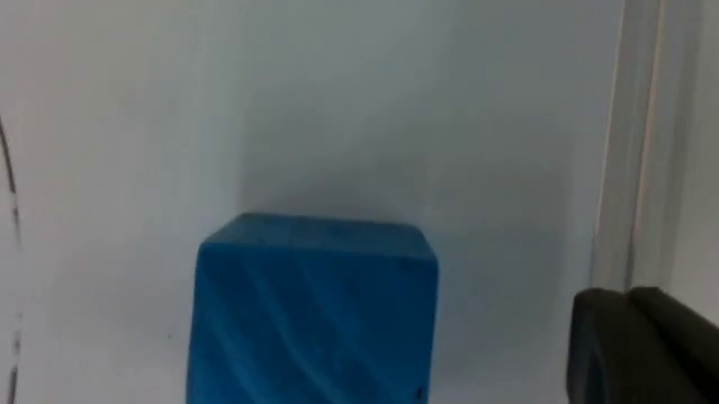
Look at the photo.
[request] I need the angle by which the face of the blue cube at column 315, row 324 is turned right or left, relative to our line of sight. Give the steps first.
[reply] Normal (right, down, forward): [-0.02, 0.08, -1.00]
Result: 5 degrees left
